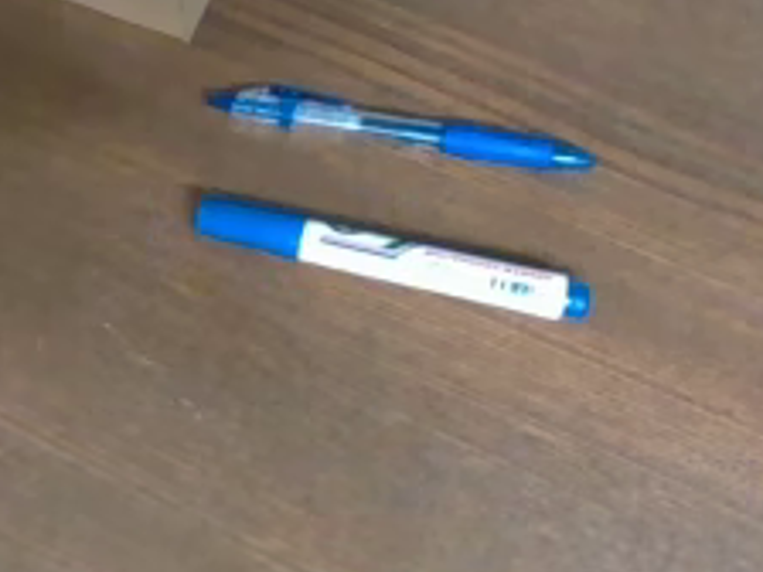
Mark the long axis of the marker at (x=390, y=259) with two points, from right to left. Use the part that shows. (x=591, y=306) and (x=196, y=213)
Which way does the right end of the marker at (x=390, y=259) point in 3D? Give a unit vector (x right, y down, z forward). (0.97, 0.23, 0.02)
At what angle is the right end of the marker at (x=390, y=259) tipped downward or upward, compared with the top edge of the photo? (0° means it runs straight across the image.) 13 degrees down
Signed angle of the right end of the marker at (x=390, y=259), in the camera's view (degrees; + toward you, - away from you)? -1
